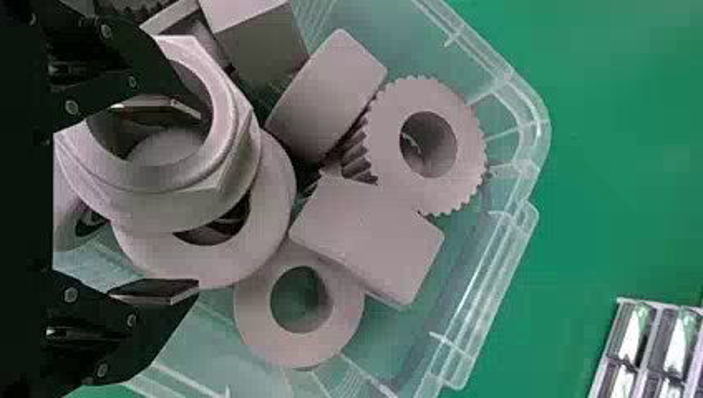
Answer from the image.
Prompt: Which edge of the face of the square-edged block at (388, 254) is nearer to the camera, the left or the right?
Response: left

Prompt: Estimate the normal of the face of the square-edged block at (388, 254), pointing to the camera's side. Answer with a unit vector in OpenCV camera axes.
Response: (0.35, -0.15, -0.93)

